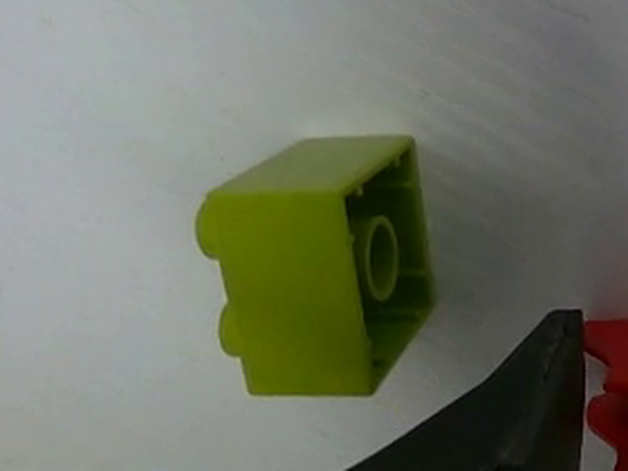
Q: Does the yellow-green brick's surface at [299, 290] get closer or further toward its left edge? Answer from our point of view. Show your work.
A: Normal (right, down, forward): (-0.37, 0.35, -0.86)
Result: Further
